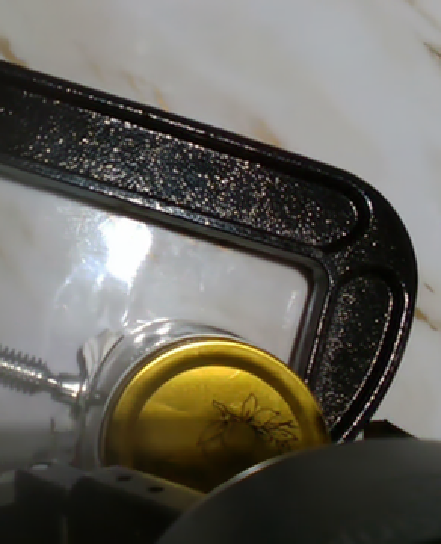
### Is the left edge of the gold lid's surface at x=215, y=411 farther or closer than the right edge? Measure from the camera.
Closer.

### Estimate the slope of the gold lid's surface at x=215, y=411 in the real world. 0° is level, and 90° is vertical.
3 deg.

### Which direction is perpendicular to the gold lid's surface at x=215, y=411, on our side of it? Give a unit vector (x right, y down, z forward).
x=0.21, y=-0.04, z=-0.98

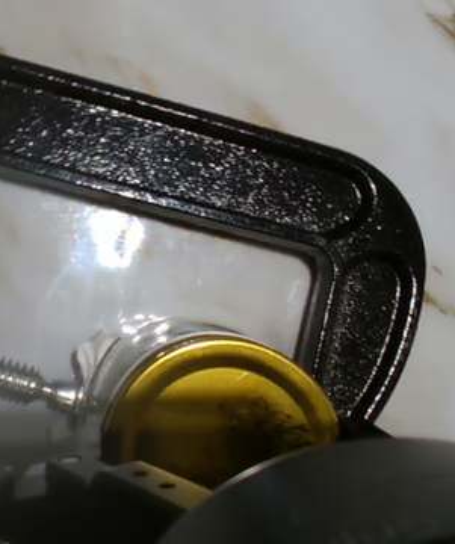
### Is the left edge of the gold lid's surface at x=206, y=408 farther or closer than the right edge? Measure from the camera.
Closer.

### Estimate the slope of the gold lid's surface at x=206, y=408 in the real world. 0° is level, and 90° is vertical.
9 deg.

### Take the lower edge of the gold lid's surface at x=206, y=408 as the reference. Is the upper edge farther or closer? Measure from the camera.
Closer.

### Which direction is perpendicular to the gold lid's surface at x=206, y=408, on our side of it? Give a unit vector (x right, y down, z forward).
x=0.19, y=0.07, z=-0.98

